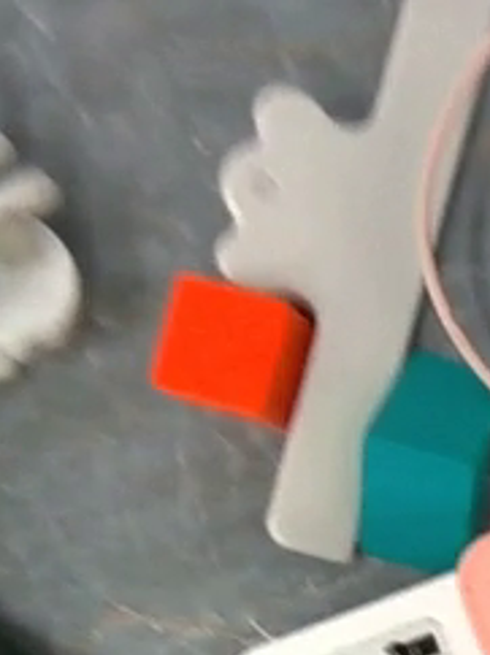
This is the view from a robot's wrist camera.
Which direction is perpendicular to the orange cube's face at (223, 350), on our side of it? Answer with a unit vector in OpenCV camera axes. [-0.29, -0.20, -0.94]
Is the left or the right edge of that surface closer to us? Right
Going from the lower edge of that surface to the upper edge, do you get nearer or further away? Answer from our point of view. Further away
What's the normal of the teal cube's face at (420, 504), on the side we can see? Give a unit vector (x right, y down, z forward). [-0.41, 0.48, -0.77]
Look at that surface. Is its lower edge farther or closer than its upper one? Farther
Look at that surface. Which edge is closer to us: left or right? Right
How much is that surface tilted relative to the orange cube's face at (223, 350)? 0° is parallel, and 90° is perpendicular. 41 degrees
